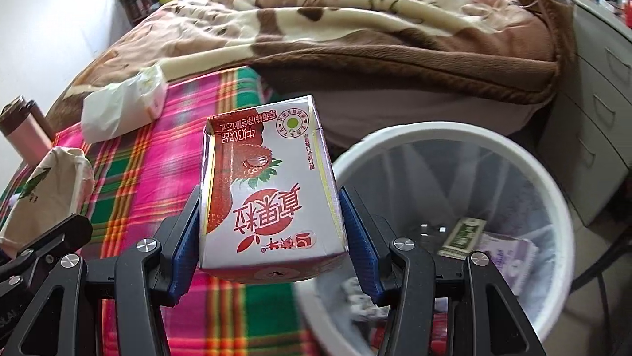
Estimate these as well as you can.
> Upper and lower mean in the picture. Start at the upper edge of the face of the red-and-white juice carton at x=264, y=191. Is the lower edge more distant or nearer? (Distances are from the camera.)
nearer
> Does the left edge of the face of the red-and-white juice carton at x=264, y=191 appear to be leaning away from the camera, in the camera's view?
yes
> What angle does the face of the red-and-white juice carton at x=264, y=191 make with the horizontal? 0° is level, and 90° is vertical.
11°
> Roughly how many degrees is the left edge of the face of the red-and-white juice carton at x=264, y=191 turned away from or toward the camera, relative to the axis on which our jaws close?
away by 12°
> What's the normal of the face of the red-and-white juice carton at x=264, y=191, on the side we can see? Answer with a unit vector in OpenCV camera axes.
(-0.07, -0.49, -0.87)
